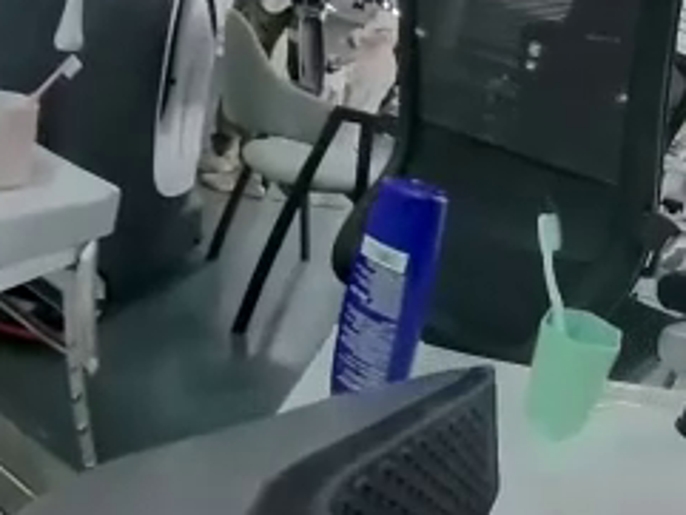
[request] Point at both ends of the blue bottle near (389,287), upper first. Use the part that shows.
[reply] (416,181) and (365,400)
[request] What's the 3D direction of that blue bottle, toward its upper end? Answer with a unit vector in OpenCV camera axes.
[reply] (0.19, -0.91, -0.36)
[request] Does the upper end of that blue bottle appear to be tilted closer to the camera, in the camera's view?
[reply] Yep.
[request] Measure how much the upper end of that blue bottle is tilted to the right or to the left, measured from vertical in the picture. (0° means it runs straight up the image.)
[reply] 13 degrees to the right.
